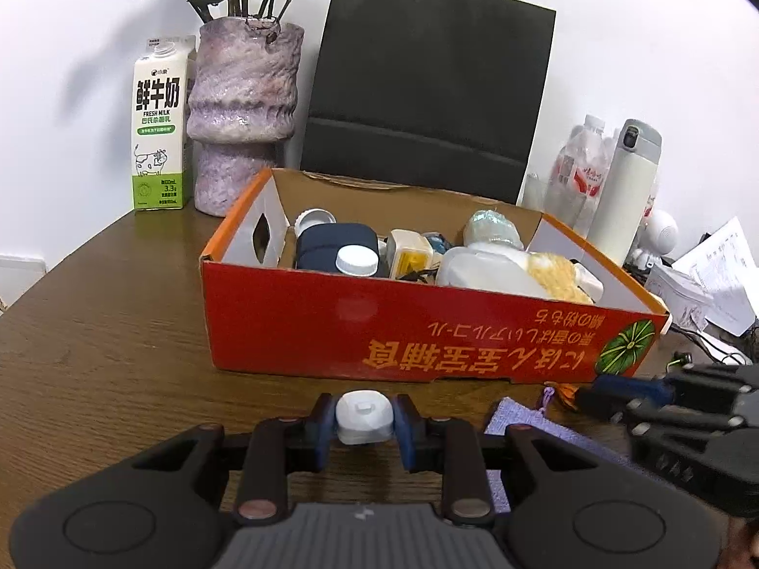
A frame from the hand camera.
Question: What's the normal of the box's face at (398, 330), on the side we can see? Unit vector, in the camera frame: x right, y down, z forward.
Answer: [0.11, 0.56, -0.82]

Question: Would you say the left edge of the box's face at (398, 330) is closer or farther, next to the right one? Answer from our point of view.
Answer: Closer

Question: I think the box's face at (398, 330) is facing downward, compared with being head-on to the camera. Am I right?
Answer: Yes

